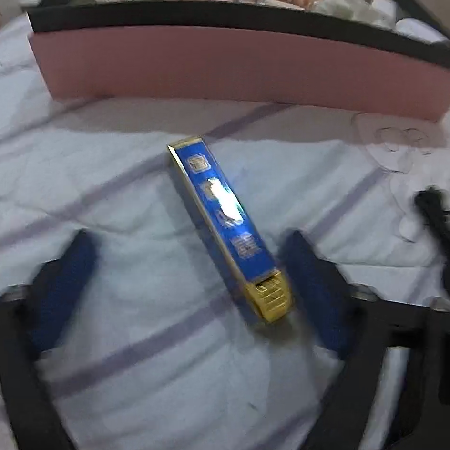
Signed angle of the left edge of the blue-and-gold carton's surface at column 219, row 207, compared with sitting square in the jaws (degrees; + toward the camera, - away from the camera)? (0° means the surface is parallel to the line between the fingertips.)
1

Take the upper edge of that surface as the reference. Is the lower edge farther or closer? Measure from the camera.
closer

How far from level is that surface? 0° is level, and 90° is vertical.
2°

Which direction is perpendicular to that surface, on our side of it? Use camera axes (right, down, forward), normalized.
(0.14, -0.37, -0.92)

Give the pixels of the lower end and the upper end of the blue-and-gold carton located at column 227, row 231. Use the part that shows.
column 274, row 321 and column 180, row 139

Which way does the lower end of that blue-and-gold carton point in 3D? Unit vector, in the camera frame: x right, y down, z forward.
(0.45, 0.87, -0.19)

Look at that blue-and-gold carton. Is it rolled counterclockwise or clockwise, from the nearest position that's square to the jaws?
counterclockwise

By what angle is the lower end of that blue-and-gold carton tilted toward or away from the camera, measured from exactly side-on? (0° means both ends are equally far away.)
toward by 11°

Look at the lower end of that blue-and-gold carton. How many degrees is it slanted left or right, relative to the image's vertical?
right by 27°

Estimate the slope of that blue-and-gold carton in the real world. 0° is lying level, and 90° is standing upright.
6°

